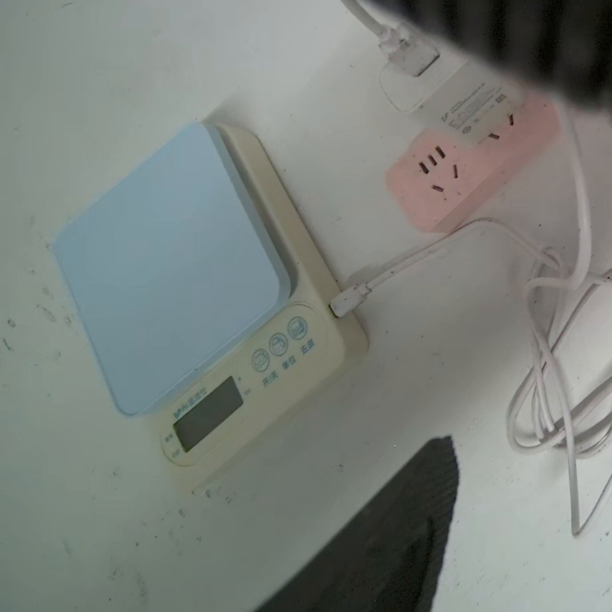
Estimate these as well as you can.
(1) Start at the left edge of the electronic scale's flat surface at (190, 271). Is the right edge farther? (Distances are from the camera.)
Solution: no
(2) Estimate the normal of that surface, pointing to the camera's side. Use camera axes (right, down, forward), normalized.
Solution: (-0.69, 0.05, -0.72)
